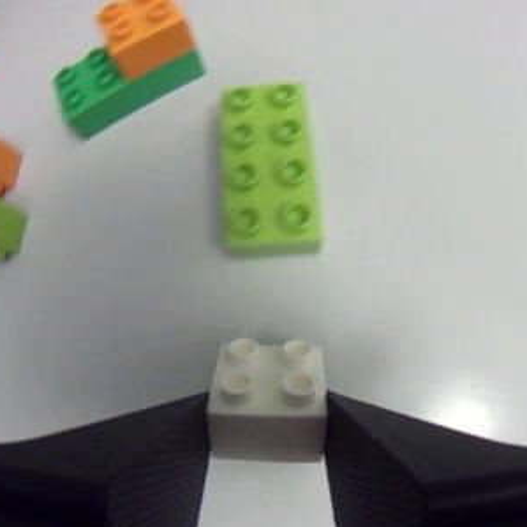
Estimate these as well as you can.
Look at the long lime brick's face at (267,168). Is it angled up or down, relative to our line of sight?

up

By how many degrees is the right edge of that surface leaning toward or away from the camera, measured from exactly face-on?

toward the camera by 7 deg

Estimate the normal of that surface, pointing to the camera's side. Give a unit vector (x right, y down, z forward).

[-0.12, -0.20, -0.97]

